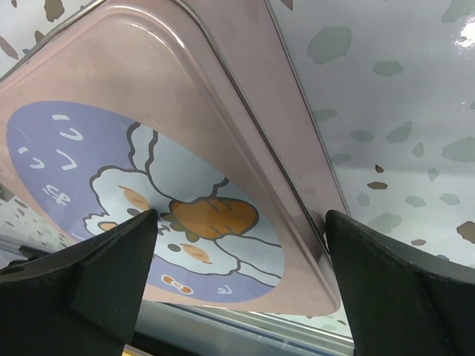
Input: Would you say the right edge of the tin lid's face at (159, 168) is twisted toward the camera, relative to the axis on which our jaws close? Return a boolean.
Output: True
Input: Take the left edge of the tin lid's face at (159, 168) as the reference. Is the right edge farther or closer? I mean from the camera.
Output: Closer
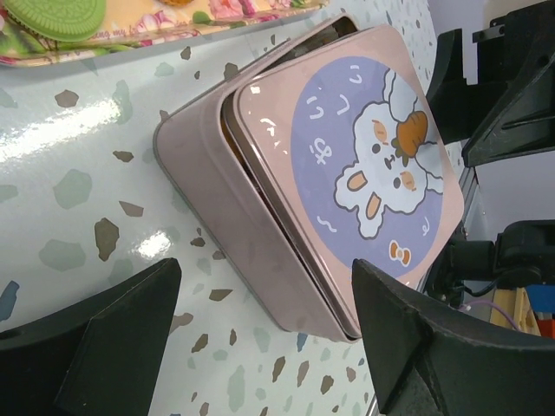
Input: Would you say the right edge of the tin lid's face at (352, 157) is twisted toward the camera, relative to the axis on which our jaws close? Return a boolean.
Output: False
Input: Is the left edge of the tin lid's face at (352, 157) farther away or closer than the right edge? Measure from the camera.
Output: Closer
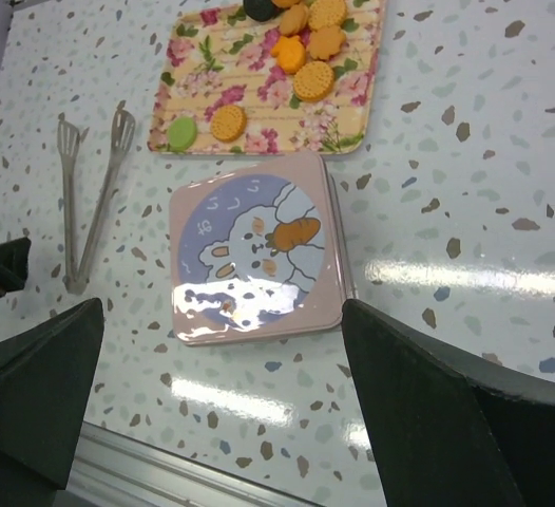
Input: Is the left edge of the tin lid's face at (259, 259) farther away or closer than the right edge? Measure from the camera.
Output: Farther away
